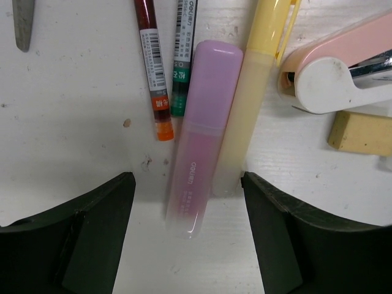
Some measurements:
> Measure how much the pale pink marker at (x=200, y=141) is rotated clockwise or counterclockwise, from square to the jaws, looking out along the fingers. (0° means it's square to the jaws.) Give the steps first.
Ends: upper (x=222, y=42); lower (x=179, y=236)
Axis, lower to upper (right, down, forward): (0.20, -0.91, -0.36)
Fingers: (0.00, -0.77, 0.64)
Result: 14 degrees clockwise
